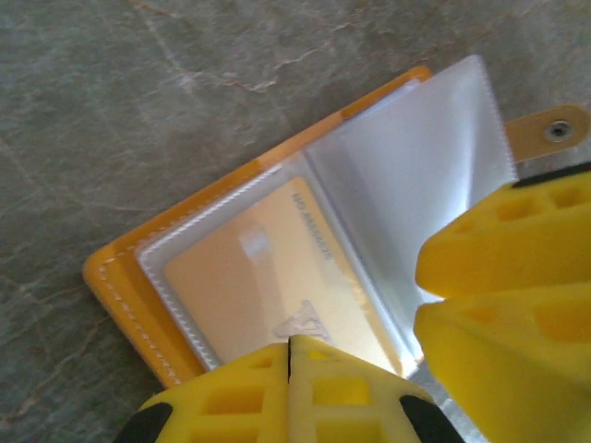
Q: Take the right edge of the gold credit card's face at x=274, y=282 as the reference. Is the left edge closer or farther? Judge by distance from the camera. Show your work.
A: Normal (right, down, forward): (0.57, -0.09, -0.82)
Result: Closer
